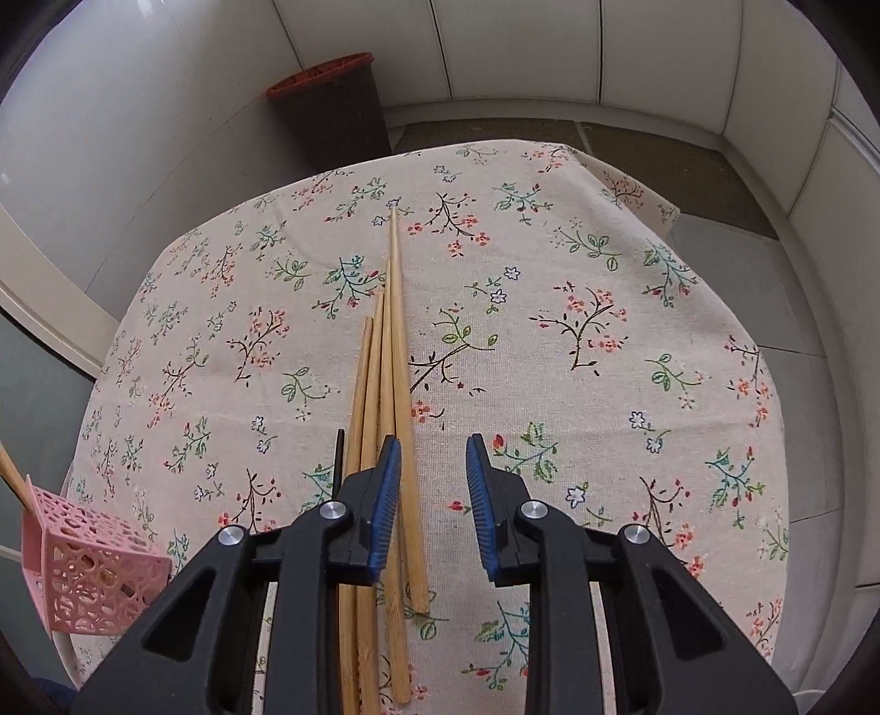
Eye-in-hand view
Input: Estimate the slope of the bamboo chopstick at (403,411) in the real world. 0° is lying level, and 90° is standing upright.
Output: 0°
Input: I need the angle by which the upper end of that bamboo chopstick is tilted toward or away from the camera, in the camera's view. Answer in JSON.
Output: {"direction": "away", "degrees": 29}
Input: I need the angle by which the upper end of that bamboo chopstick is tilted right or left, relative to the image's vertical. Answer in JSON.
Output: {"direction": "left", "degrees": 4}
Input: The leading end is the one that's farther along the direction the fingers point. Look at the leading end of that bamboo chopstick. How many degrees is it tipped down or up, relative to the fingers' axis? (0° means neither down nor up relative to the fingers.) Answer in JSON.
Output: {"direction": "up", "degrees": 48}
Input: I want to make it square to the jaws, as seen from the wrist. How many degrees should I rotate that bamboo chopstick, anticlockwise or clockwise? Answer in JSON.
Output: {"turn": "clockwise", "degrees": 8}
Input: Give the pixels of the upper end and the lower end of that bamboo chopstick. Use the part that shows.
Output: (393,207) and (421,613)
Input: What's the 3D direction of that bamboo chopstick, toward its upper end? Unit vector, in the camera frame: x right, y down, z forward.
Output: (-0.11, -0.88, 0.47)
